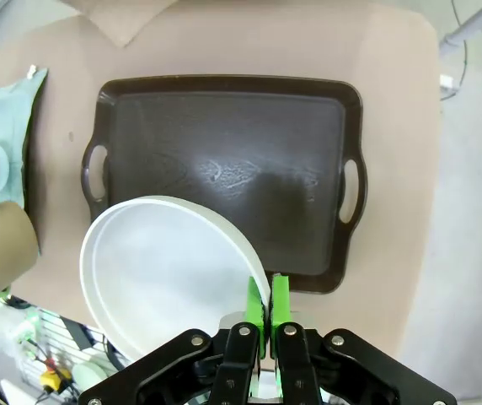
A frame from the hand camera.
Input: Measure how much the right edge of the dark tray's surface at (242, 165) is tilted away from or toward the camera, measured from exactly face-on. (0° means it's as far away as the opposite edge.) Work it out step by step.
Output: Normal (right, down, forward): x=-0.27, y=0.14, z=-0.95
Result: toward by 16 degrees
